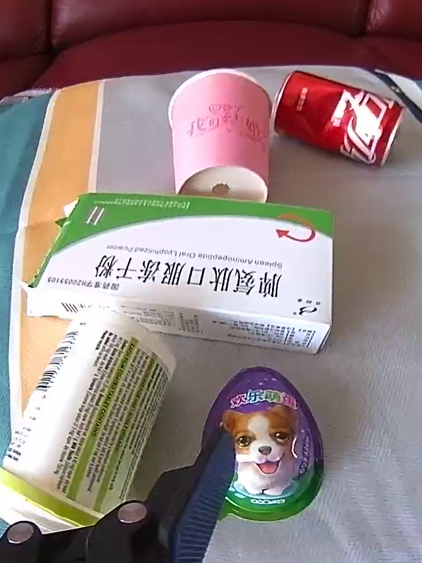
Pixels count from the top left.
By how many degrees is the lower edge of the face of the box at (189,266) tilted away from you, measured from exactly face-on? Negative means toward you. -39
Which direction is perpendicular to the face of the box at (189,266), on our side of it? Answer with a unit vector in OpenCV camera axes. x=-0.01, y=-0.60, z=-0.80
